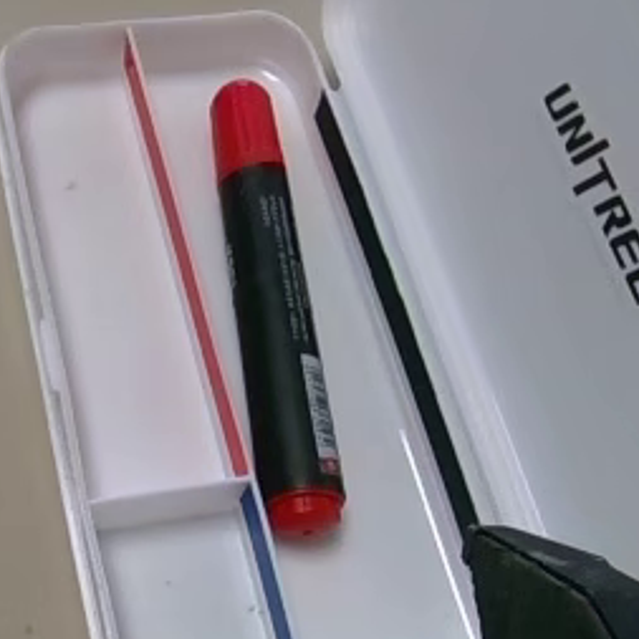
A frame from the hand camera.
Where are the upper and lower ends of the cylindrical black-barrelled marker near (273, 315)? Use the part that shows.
(235, 81) and (308, 534)
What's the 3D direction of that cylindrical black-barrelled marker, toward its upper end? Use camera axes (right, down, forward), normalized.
x=-0.17, y=-0.84, z=0.51
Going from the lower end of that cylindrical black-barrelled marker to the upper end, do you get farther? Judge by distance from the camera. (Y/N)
Y
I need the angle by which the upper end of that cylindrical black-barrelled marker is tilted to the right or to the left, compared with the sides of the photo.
To the left by 9 deg.
